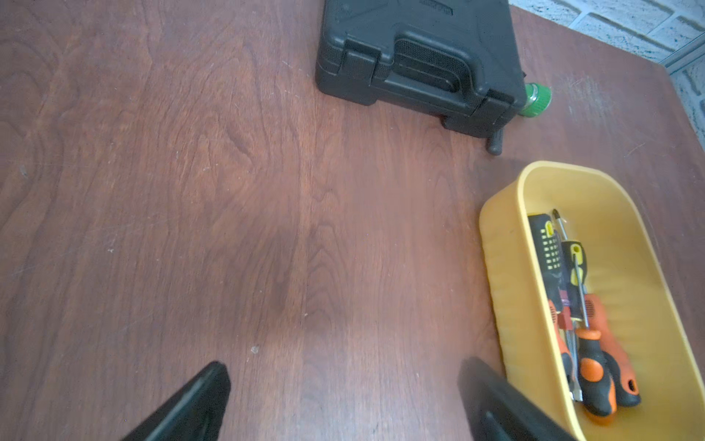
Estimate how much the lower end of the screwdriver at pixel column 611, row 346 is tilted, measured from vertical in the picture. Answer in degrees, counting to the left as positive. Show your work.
Ends: lower column 637, row 407; upper column 588, row 294
Result: -23
